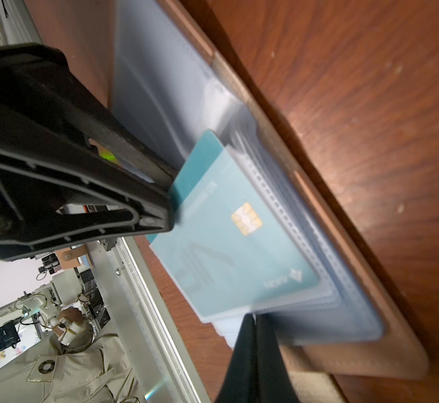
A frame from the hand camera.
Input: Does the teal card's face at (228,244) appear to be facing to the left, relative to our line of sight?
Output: yep
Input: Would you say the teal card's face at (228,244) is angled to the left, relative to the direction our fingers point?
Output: yep
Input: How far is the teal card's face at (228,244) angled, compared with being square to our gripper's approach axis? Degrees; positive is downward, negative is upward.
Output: 2
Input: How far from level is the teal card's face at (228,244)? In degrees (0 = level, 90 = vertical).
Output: 4 degrees
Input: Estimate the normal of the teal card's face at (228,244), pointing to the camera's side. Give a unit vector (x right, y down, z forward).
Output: x=-0.71, y=0.39, z=-0.59
